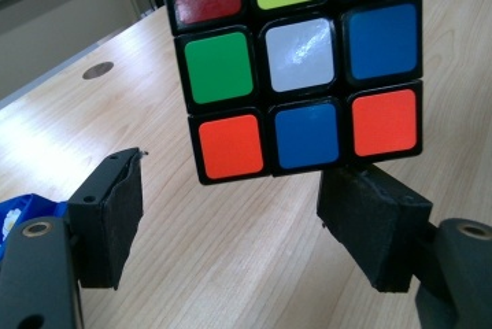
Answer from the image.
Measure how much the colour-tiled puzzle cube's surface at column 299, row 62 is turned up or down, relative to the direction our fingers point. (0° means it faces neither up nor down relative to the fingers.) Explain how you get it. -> Normal (right, down, forward): x=0.09, y=0.35, z=-0.93
Fingers: x=-0.14, y=-0.30, z=0.94
Result: Down by 3°.
